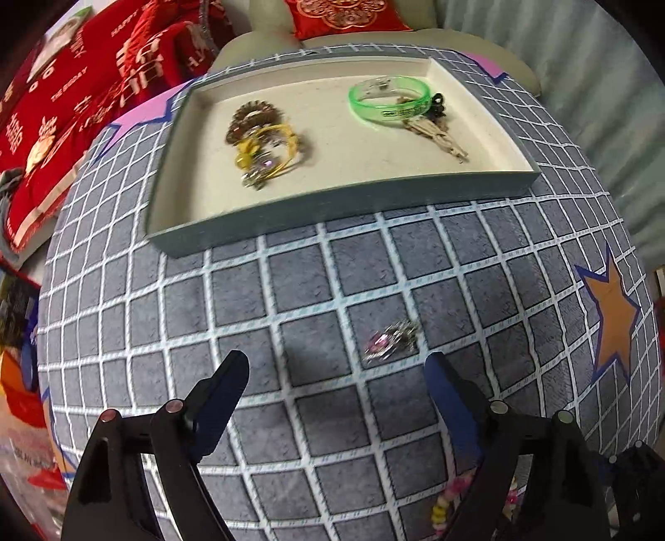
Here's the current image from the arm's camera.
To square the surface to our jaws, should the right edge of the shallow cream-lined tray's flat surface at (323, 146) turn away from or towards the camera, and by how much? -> Turn it 1 degree away from the camera.
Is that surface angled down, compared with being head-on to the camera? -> No.
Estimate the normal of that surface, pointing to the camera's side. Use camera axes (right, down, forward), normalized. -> [-0.02, -0.36, -0.93]
